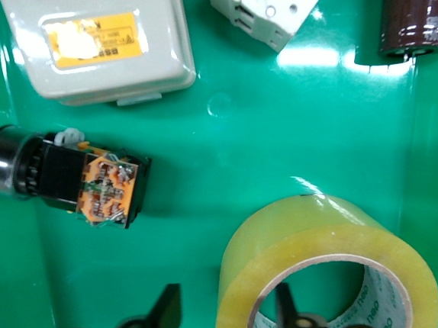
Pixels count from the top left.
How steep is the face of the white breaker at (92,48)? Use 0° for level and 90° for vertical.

5 deg

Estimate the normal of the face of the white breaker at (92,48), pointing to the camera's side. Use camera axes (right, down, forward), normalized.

(0.03, 0.25, -0.97)

